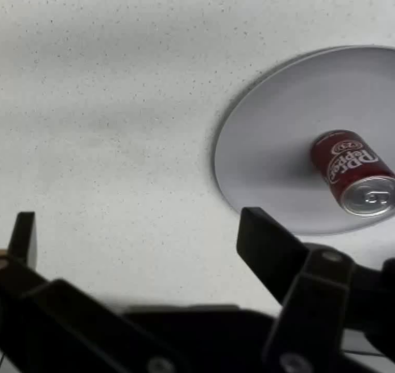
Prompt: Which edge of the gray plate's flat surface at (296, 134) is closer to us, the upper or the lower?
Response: Upper.

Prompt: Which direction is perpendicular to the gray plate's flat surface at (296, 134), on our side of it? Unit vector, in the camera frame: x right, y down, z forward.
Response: [0.07, 0.56, -0.83]

